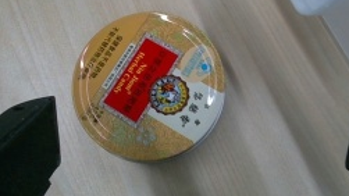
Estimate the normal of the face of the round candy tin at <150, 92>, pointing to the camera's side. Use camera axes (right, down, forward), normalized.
x=-0.04, y=-0.21, z=-0.98

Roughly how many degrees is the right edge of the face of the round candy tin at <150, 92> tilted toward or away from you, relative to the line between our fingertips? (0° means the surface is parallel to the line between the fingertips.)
3 deg toward me

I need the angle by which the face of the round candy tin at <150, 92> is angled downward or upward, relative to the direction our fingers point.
33 deg upward

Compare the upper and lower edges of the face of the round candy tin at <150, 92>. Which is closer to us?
the lower edge

